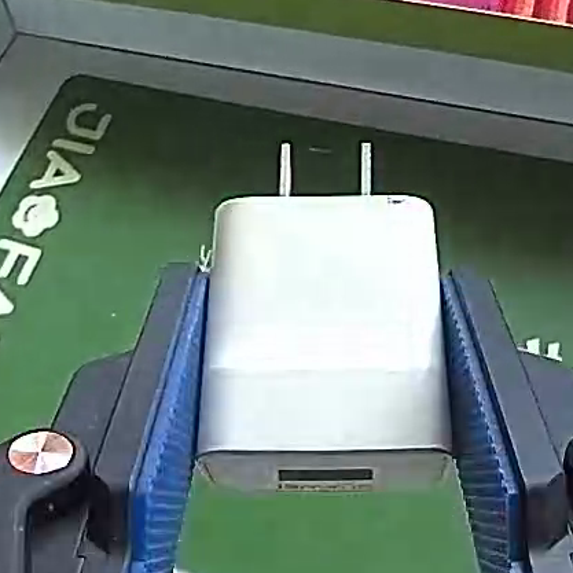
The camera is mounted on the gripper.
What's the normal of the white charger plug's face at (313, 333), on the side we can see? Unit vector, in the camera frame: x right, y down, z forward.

(-0.06, -0.42, -0.90)

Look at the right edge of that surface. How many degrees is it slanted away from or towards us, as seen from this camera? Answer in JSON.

{"direction": "towards", "degrees": 2}

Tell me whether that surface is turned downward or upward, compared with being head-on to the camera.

up

